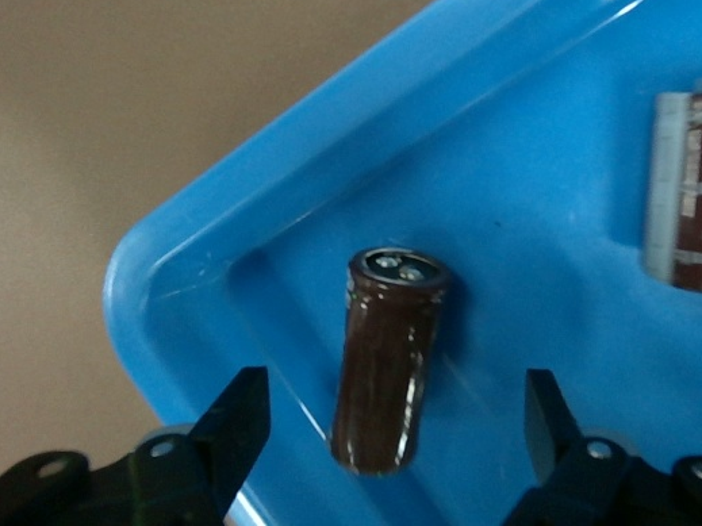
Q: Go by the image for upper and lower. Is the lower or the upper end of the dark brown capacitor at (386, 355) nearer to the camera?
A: the upper end
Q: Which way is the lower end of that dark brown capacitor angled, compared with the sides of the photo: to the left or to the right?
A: to the left
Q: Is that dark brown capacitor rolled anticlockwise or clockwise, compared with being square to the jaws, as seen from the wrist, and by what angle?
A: 10° clockwise
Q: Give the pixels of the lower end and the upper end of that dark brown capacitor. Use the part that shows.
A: (368, 473) and (402, 248)
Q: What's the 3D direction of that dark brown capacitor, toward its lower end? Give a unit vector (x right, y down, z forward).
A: x=-0.11, y=0.94, z=0.33
